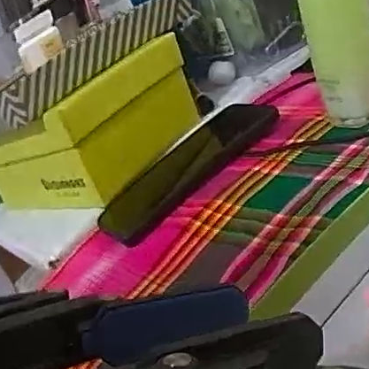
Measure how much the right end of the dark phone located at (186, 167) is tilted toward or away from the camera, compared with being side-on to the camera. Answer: away from the camera by 20 deg
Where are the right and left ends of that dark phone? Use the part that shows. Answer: (270, 99) and (108, 241)
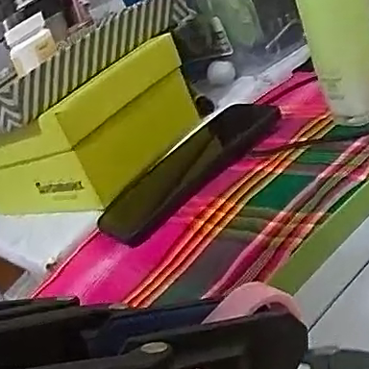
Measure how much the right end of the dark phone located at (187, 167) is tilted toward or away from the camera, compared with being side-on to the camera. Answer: away from the camera by 15 deg
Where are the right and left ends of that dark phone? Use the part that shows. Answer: (272, 102) and (106, 238)
